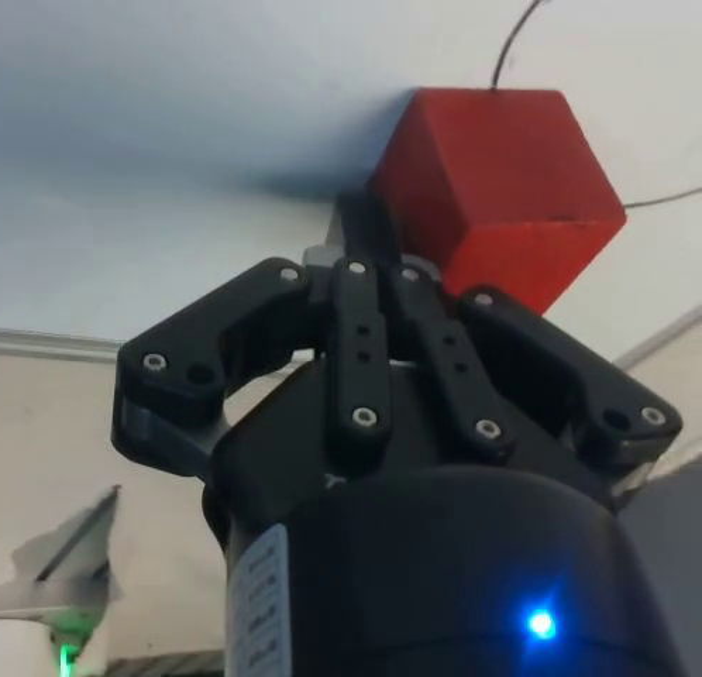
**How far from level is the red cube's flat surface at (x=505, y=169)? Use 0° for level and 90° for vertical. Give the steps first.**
Normal (right, down, forward): x=0.20, y=-0.72, z=-0.67
Up: x=0.22, y=0.85, z=-0.47
Result: 75 degrees

